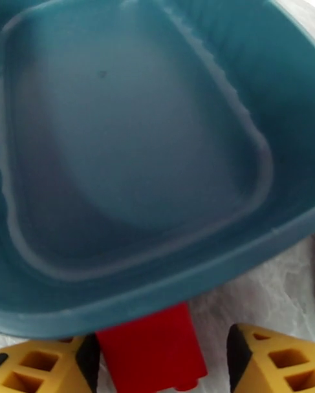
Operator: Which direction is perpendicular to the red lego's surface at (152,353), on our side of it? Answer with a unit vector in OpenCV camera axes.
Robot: (0.05, -0.29, -0.96)
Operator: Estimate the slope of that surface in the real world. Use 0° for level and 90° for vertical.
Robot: 2°.
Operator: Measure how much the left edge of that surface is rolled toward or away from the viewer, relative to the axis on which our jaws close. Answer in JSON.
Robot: {"direction": "toward", "degrees": 4}
